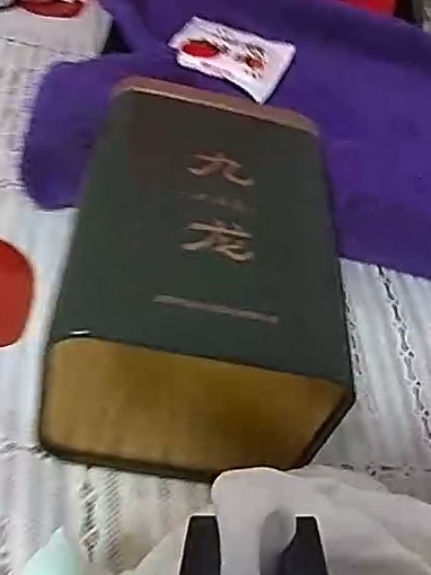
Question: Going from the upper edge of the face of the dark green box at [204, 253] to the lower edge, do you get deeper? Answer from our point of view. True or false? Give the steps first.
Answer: Normal (right, down, forward): x=0.24, y=-0.66, z=-0.71
Result: False.

